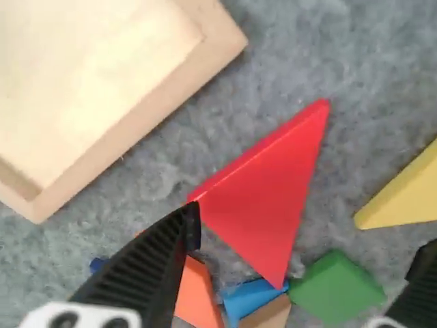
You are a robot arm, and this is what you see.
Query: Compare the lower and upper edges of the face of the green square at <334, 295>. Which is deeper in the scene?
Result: Lower.
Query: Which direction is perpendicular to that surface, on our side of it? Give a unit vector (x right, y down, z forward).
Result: (-0.11, 0.48, -0.87)
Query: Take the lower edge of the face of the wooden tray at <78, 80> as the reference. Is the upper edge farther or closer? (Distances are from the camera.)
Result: Closer.
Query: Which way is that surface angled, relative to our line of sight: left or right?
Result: Left.
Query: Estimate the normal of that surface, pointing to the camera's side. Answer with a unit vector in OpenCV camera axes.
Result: (-0.08, 0.44, -0.89)
